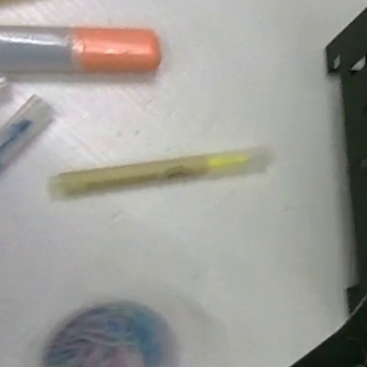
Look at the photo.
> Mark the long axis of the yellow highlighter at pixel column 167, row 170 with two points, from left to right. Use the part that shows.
column 49, row 185 and column 271, row 157
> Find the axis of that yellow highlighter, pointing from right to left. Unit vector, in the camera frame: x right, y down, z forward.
x=-0.95, y=0.15, z=-0.28
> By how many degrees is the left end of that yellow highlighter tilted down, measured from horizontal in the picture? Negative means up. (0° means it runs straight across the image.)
7
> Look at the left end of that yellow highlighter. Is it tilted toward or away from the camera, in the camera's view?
toward
